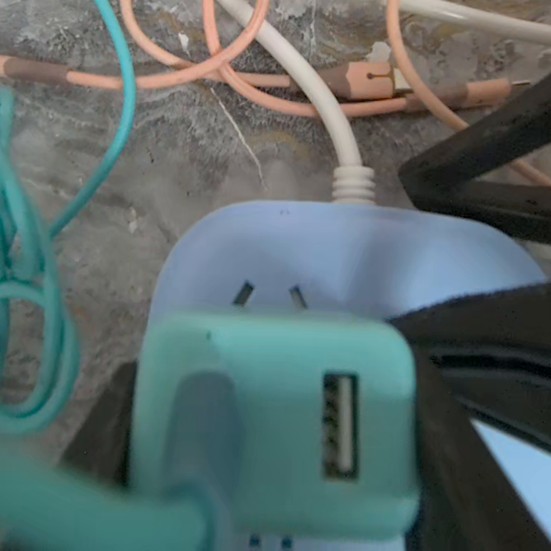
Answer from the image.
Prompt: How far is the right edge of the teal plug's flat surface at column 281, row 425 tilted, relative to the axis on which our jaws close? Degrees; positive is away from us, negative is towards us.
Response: 4

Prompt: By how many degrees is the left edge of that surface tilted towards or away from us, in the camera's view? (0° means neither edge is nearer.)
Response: Towards us by 6°

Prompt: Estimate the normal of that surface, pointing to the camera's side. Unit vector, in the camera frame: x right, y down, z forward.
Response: x=0.09, y=-0.02, z=-1.00

